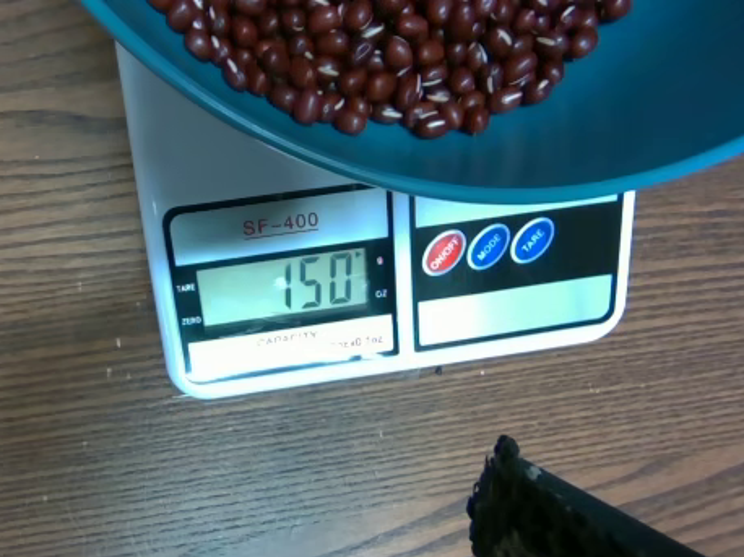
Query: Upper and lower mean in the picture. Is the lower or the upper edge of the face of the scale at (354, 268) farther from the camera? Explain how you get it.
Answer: Normal (right, down, forward): [0.31, 0.21, -0.93]
Result: the lower edge
